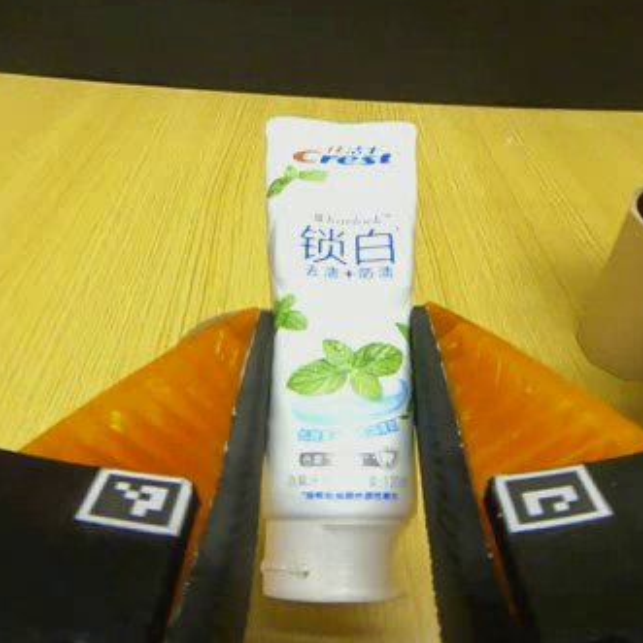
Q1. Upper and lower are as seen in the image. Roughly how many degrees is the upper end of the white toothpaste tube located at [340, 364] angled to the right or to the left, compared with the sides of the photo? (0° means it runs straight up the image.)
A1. 1 deg right.

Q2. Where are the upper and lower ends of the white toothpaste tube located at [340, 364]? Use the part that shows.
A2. [344, 117] and [336, 601]

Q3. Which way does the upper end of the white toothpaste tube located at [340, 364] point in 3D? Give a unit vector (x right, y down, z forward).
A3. [0.02, -1.00, -0.01]

